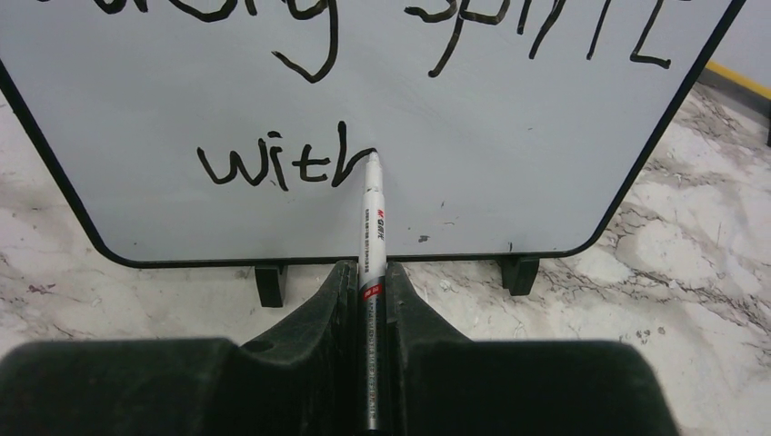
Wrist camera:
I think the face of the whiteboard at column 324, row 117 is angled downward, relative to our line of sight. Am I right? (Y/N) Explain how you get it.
Normal (right, down, forward): (0.11, 0.66, -0.74)
Result: Y

